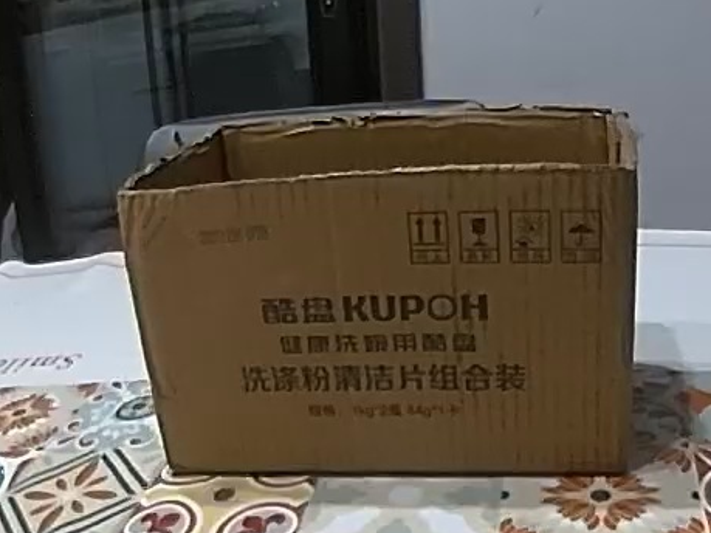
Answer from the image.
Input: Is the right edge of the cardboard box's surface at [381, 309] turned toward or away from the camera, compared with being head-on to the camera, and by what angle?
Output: 12 deg toward the camera.
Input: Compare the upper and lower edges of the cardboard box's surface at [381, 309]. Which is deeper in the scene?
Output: The lower edge.
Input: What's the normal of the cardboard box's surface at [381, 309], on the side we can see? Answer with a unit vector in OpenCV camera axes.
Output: [-0.22, 0.35, -0.91]
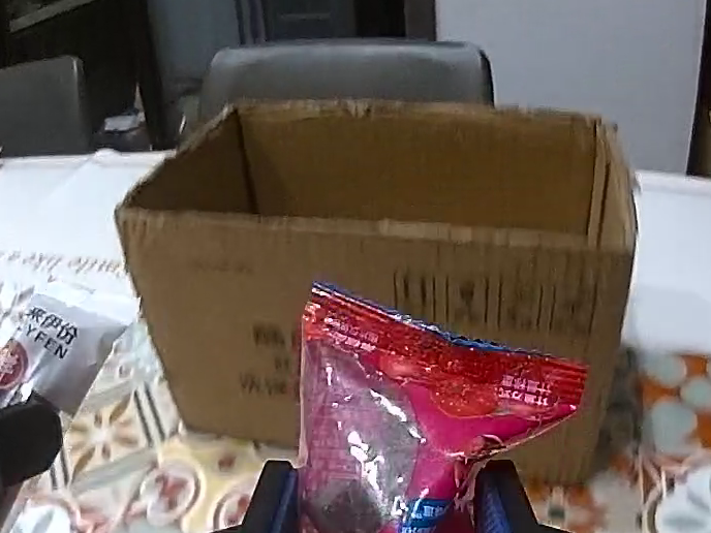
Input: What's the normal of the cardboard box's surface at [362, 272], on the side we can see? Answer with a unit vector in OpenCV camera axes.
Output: [-0.28, 0.56, -0.78]
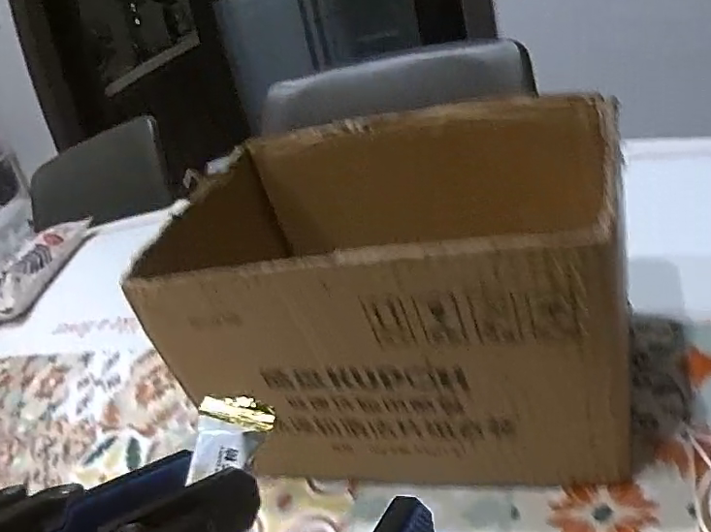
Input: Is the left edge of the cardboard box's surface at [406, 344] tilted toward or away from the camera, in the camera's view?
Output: Away from the camera.
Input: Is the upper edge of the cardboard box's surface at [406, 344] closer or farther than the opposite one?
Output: Closer.
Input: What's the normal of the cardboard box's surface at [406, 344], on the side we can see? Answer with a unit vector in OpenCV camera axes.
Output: [-0.33, 0.60, -0.73]
